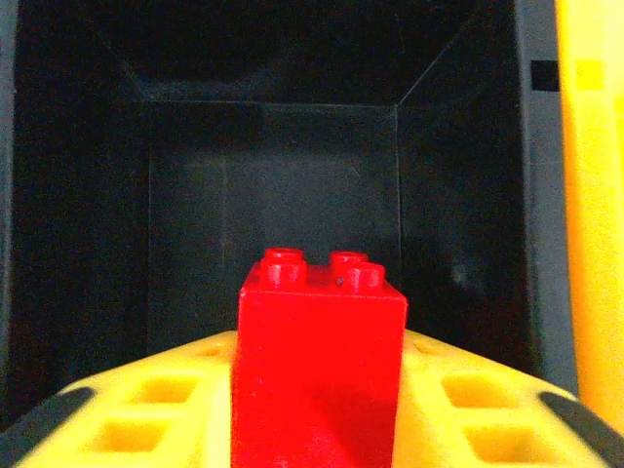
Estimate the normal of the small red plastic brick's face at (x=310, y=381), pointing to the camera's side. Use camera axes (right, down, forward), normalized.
x=0.04, y=0.15, z=-0.99
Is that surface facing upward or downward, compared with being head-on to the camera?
downward
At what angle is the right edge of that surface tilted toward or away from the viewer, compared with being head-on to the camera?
away from the viewer by 2°
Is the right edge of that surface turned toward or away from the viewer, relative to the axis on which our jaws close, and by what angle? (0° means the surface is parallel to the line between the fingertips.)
away from the viewer by 3°
